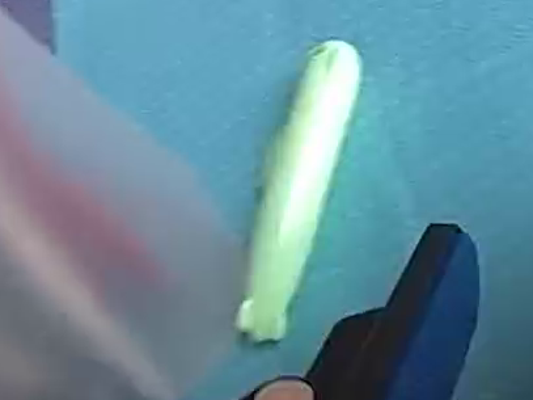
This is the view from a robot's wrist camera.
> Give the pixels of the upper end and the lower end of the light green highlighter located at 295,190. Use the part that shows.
339,40 and 259,342
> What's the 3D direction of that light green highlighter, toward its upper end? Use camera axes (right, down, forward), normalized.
[0.28, -0.94, 0.17]
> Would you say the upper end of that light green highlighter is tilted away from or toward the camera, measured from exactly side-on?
away from the camera
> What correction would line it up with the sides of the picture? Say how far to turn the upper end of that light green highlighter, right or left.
turn it left by 15 degrees
